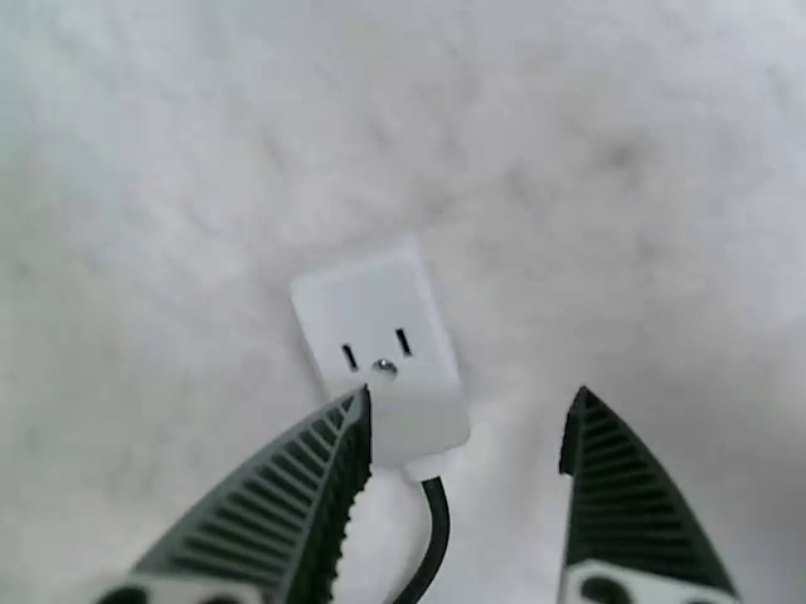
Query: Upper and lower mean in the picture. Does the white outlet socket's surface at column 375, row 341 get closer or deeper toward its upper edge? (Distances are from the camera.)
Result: closer
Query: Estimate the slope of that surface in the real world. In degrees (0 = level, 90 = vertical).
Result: 1 degree
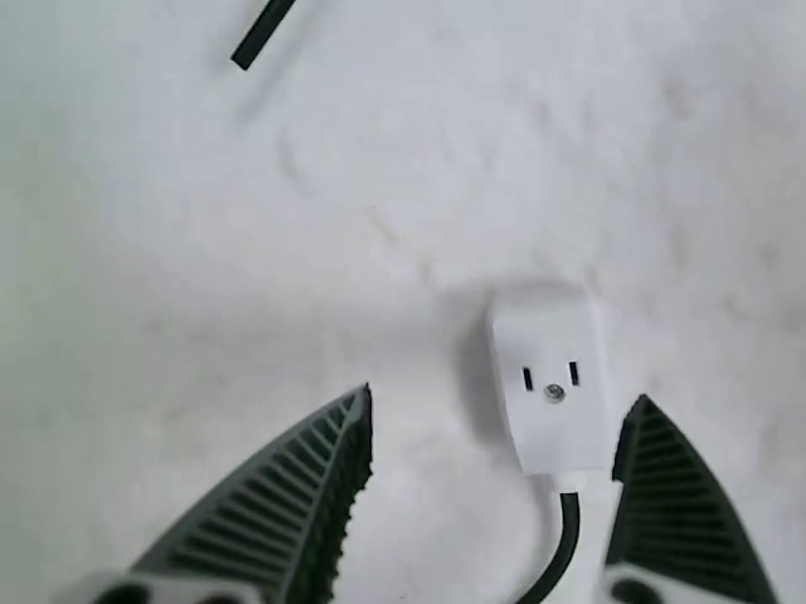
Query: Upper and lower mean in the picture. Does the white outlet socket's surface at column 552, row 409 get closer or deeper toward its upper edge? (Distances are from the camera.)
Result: closer
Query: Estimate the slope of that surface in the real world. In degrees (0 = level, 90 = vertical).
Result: 3 degrees
